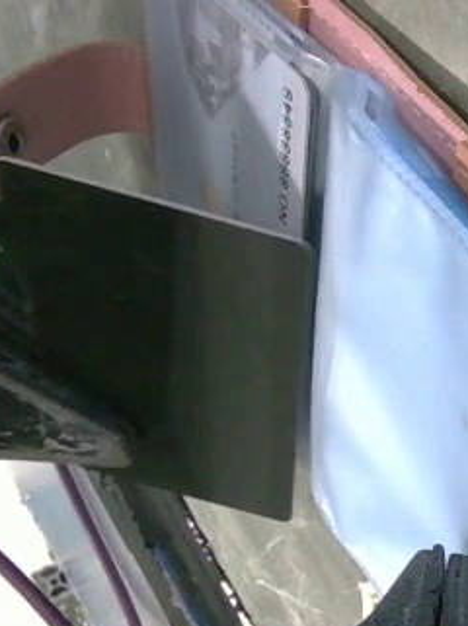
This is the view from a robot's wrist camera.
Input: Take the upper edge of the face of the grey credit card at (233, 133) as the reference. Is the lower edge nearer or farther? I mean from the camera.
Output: farther
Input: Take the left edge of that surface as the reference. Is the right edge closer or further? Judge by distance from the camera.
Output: closer
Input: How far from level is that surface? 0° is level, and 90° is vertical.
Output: 1 degree
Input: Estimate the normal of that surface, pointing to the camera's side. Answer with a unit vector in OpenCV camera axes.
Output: x=-0.88, y=0.30, z=-0.37
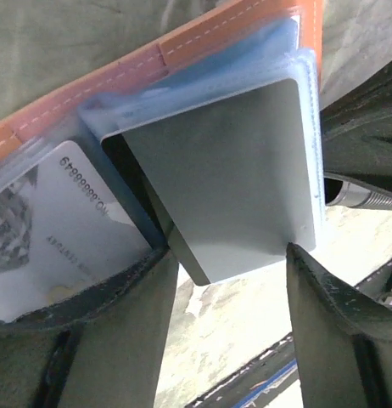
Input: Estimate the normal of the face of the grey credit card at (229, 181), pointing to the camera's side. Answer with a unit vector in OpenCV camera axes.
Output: x=0.08, y=0.67, z=-0.74
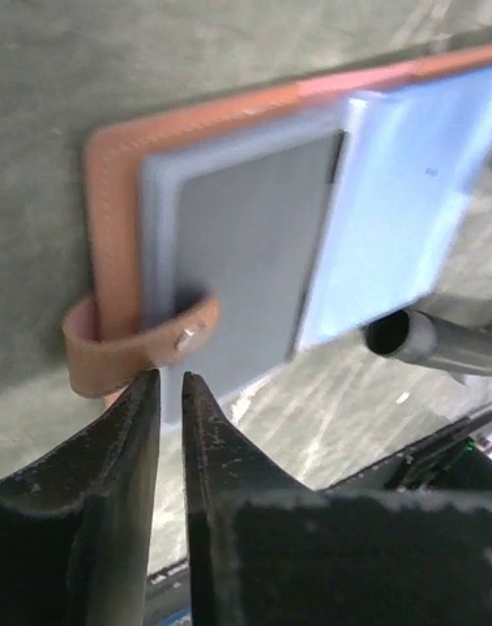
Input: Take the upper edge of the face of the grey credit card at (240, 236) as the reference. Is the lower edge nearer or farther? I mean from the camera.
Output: farther
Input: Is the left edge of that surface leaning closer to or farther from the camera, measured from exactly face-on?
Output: closer to the camera
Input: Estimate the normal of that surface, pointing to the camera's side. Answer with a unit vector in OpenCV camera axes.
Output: x=0.64, y=0.55, z=-0.54
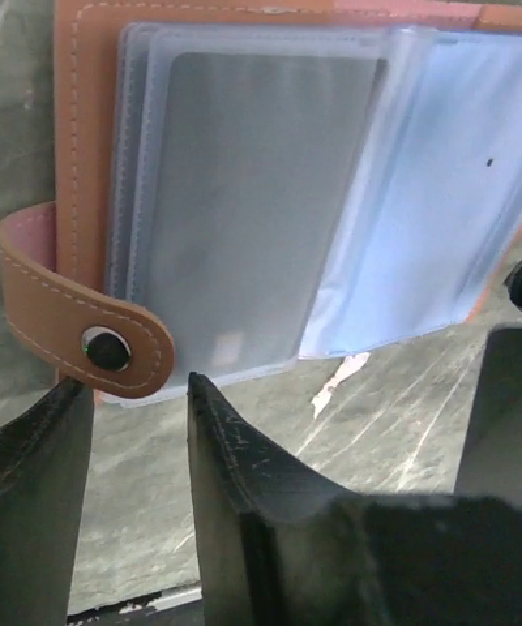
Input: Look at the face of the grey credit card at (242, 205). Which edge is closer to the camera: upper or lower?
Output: the upper edge
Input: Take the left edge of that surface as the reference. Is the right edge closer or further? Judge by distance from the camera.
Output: further
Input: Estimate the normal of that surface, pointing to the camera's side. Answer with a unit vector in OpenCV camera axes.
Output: x=0.52, y=0.56, z=-0.64
